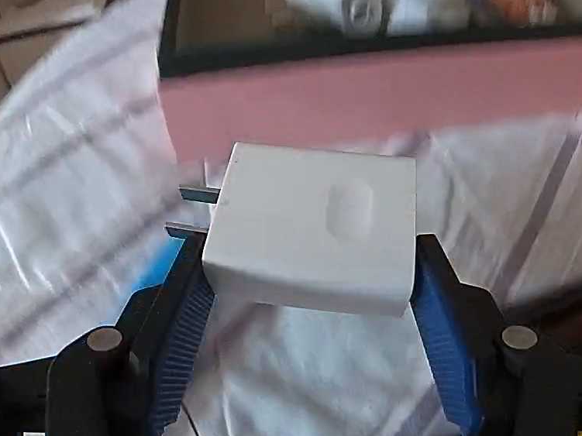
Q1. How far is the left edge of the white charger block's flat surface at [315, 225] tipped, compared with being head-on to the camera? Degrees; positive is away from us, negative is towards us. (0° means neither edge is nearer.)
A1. 2

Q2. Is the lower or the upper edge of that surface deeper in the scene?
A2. upper

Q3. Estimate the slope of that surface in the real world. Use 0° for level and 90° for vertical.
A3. 8 degrees

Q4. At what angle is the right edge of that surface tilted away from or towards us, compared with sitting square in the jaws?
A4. 3 degrees towards

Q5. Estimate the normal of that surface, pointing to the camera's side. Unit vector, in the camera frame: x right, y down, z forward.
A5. x=-0.07, y=-0.50, z=-0.87

